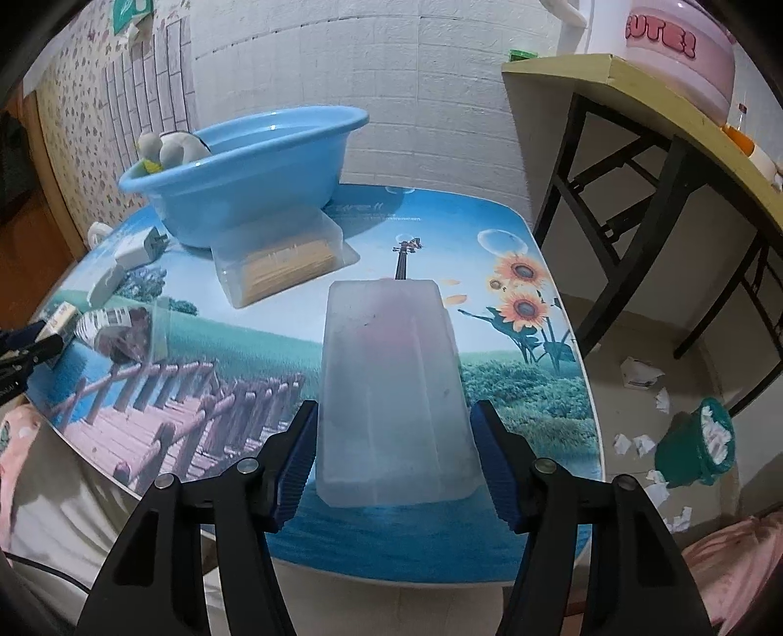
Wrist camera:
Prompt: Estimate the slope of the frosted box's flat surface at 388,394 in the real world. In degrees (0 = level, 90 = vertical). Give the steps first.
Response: Normal (right, down, forward): x=0.02, y=-0.66, z=-0.75
Up: x=0.04, y=-0.69, z=-0.72
Result: 3 degrees

